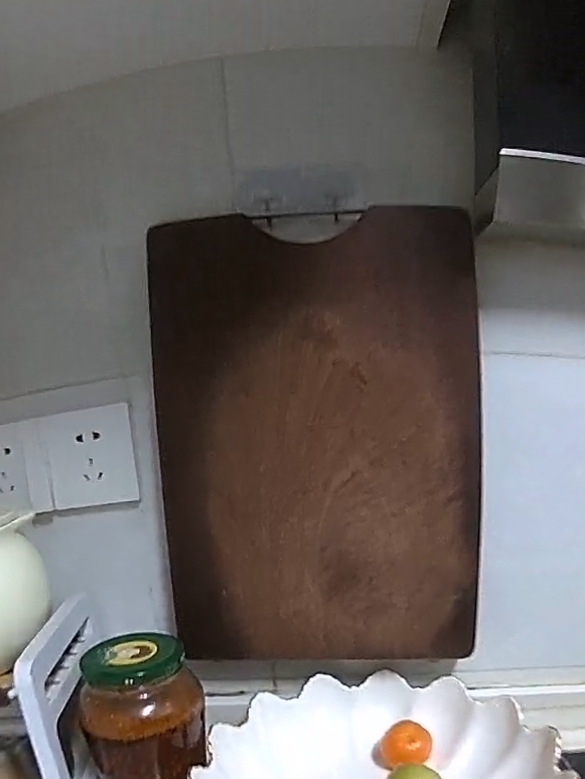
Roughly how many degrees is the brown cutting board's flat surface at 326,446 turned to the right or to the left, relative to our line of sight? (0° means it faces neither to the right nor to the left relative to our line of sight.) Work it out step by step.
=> Normal (right, down, forward): x=-0.09, y=-0.01, z=-1.00
Result: To the left by 2 degrees
